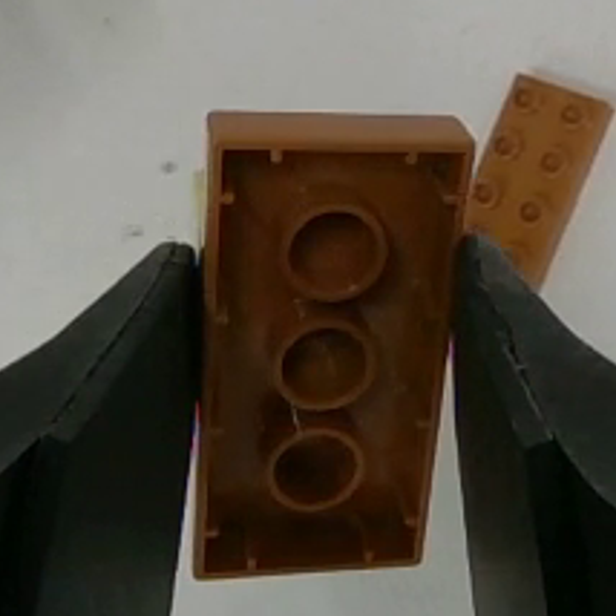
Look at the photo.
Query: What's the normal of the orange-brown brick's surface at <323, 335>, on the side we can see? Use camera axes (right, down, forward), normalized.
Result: [0.13, 0.40, -0.91]
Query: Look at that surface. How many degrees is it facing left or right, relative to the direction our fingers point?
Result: 13 deg right
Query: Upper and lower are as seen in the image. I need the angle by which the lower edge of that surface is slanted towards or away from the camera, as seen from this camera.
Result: 25 deg away
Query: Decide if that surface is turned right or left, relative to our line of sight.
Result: right
